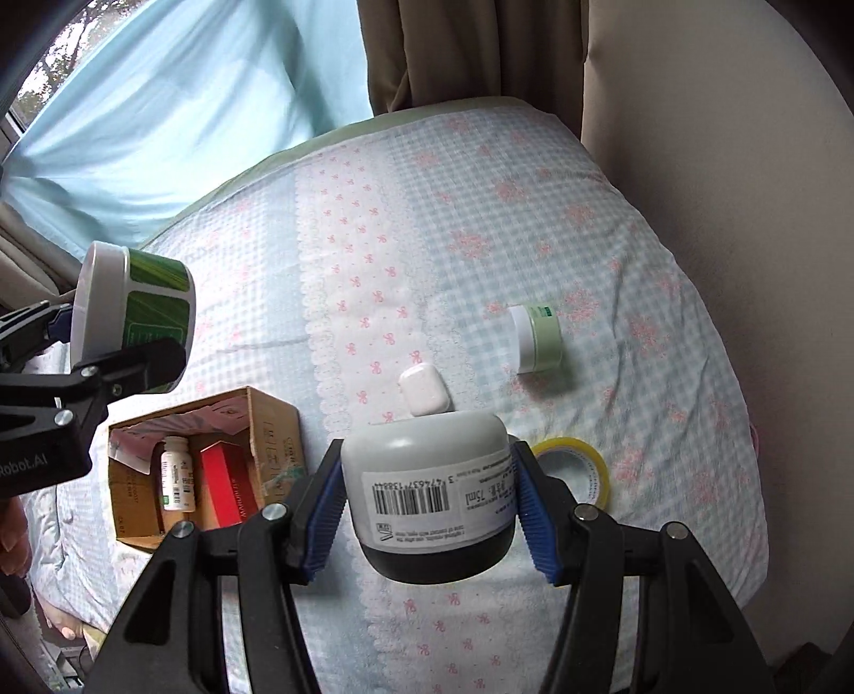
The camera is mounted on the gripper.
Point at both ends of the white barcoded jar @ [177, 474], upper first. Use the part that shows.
[178, 436] and [178, 511]
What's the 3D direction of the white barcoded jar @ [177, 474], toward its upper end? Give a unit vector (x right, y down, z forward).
(-0.18, -0.86, 0.48)
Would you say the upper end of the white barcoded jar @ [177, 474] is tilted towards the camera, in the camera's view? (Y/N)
N
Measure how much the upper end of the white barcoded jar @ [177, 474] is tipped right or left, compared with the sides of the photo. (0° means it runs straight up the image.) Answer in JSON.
{"direction": "none", "degrees": 0}
